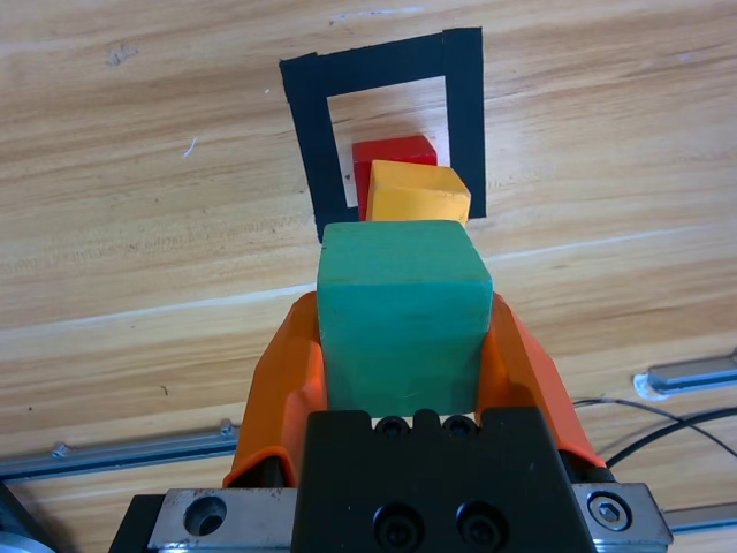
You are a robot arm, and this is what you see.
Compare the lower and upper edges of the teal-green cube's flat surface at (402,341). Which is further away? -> The lower edge.
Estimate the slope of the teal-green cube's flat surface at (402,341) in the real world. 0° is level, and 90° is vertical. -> 2°.
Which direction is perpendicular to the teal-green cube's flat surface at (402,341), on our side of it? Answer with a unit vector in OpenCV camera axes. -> [0.02, 0.46, -0.89]
